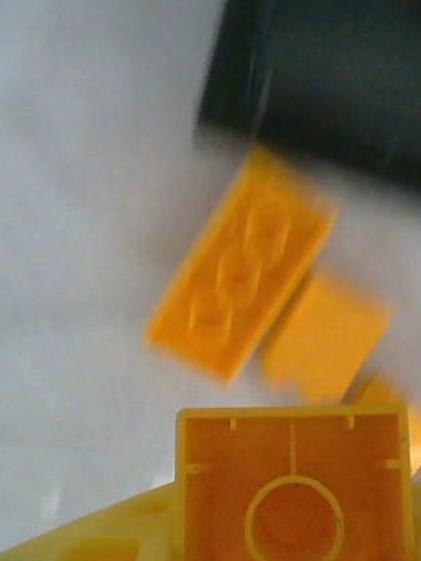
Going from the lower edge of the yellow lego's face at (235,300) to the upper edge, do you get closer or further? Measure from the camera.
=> closer
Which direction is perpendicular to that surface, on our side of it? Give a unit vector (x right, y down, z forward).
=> (0.01, 0.14, -0.99)
